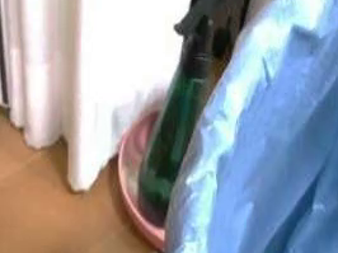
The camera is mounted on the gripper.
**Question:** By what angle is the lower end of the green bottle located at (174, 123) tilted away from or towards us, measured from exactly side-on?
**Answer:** away from us by 26°

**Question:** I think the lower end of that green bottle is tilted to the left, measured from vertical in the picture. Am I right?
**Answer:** yes

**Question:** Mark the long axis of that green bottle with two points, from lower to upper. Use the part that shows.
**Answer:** (143, 218) and (208, 18)

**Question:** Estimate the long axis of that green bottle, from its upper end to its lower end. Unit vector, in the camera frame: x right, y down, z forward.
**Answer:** x=-0.36, y=0.82, z=0.44

